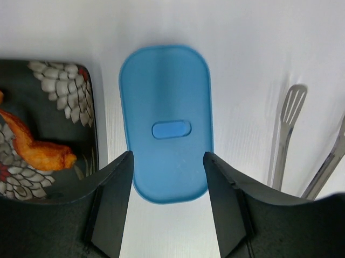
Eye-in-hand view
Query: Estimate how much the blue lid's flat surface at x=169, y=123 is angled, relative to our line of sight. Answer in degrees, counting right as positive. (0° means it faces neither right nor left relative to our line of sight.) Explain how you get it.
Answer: Normal (right, down, forward): x=0.08, y=0.20, z=-0.98
Result: 4
